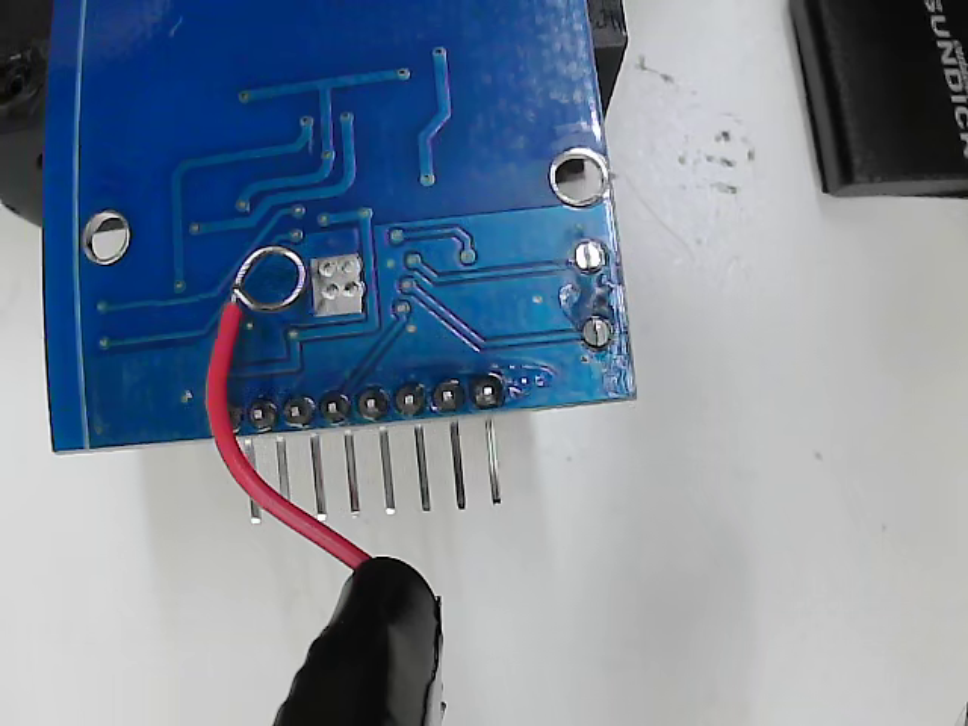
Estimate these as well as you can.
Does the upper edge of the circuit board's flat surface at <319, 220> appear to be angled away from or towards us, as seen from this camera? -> away
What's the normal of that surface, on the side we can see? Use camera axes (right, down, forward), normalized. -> x=-0.02, y=-0.08, z=-1.00
